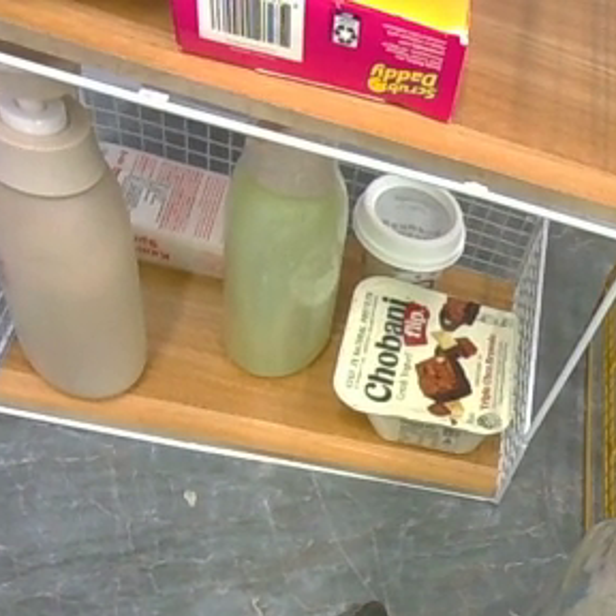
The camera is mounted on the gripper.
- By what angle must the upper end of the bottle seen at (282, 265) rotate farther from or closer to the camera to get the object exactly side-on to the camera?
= Turn it farther from the camera by 41°.
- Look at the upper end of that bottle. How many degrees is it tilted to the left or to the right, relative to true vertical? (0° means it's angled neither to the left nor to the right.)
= To the right by 1°.
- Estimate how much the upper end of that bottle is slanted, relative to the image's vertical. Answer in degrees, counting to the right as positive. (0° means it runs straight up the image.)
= 6
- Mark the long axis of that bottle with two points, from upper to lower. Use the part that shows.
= (295, 148) and (271, 377)
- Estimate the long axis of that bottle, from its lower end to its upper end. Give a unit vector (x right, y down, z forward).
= [0.12, -0.73, -0.67]
